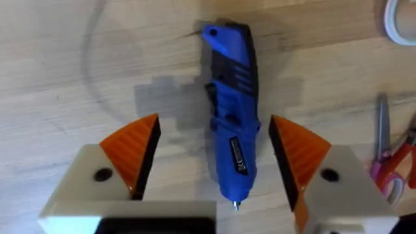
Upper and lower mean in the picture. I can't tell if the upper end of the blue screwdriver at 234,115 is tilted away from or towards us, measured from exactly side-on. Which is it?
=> towards
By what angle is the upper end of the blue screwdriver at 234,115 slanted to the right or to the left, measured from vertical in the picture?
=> left by 2 deg
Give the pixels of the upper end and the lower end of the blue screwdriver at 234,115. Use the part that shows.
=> 231,22 and 237,210
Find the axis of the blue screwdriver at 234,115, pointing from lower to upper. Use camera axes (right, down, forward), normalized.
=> x=-0.07, y=-0.94, z=-0.35
